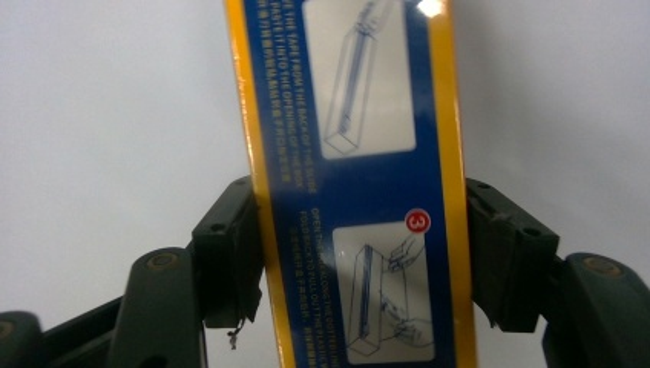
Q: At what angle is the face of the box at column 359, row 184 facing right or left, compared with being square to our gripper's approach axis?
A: left by 3 degrees
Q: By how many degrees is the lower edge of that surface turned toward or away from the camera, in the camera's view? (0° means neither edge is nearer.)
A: away by 7 degrees
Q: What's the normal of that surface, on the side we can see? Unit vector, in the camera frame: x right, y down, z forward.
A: [-0.05, 0.11, -0.99]
